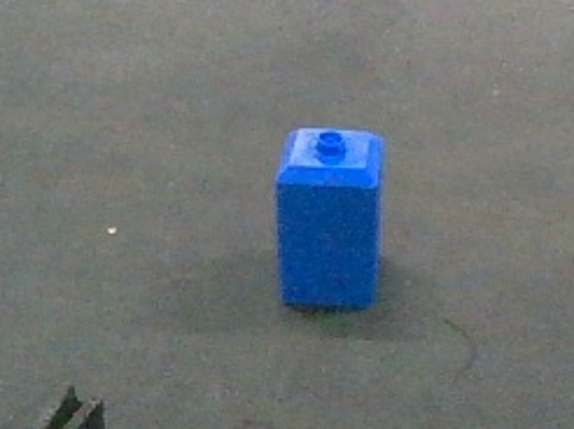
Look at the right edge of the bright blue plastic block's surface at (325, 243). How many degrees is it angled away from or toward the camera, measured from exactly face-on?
toward the camera by 7°
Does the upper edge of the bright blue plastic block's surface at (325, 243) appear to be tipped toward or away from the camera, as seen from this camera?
toward the camera
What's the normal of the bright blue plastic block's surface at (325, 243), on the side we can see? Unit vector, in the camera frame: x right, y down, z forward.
(-0.14, 0.56, -0.82)
